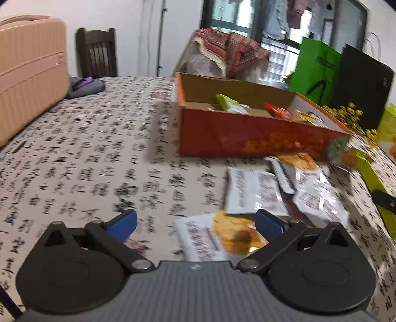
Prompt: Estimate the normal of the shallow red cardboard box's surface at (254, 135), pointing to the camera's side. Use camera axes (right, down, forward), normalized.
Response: x=0.11, y=0.66, z=-0.74

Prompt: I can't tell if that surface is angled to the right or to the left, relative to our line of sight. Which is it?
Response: Right.

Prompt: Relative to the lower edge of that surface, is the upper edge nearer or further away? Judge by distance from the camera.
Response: Nearer.

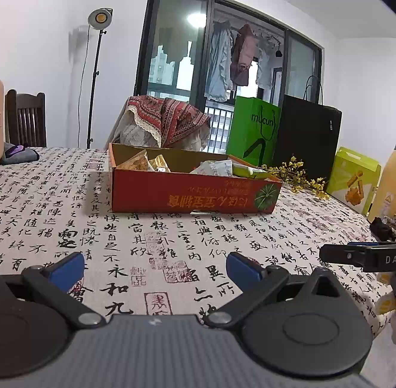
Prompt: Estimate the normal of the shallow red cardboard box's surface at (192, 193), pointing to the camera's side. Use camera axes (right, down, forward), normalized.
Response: x=0.37, y=0.44, z=-0.82

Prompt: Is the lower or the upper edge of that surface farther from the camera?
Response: Lower.

